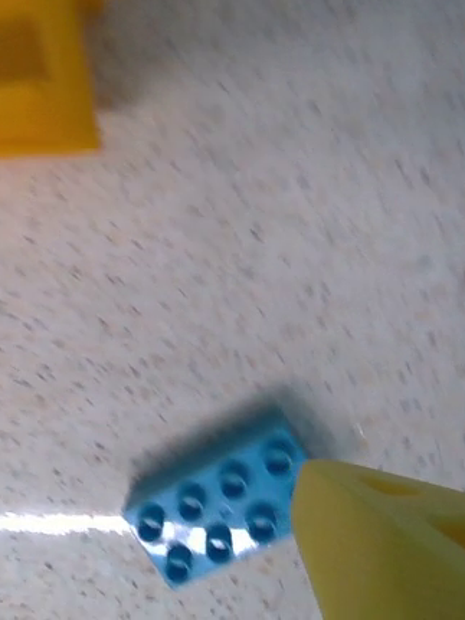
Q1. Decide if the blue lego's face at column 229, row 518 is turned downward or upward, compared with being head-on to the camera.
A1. down

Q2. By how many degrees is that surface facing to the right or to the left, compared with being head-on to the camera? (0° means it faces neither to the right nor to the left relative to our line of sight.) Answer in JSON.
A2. {"direction": "right", "degrees": 1}

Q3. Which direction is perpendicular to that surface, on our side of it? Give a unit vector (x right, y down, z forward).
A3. (0.05, 0.11, -0.99)

